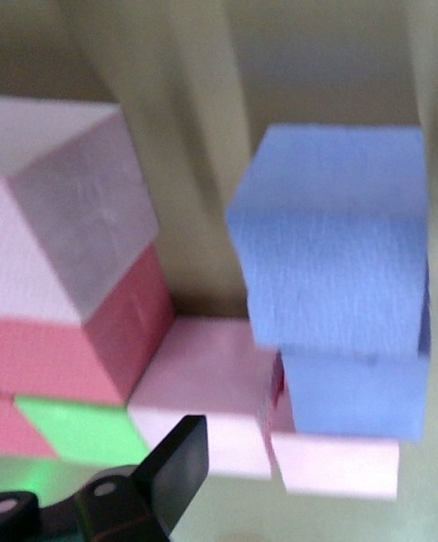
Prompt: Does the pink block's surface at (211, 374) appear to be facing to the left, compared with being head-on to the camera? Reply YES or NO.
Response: YES

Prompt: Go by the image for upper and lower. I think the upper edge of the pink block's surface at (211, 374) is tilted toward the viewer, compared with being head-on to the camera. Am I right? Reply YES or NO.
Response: NO

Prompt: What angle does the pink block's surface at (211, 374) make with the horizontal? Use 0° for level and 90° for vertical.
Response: 88°

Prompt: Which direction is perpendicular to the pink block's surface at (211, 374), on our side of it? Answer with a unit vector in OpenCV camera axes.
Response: [-0.20, -0.75, -0.63]

